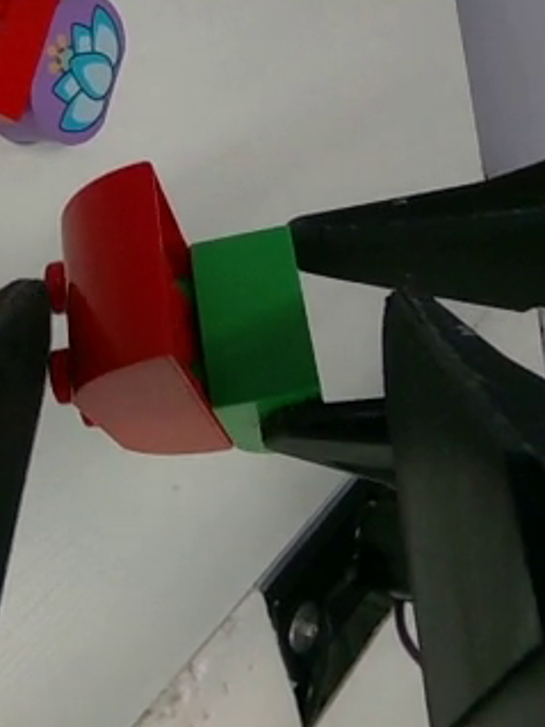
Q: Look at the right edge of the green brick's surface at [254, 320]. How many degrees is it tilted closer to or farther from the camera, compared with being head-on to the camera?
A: closer by 3 degrees
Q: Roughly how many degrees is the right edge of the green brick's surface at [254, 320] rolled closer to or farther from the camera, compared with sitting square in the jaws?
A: closer by 4 degrees
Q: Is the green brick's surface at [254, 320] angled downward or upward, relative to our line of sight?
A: up
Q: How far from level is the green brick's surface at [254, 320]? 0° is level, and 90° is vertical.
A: 60 degrees
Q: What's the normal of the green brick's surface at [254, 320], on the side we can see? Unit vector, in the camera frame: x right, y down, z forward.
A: x=-0.04, y=-0.27, z=-0.96
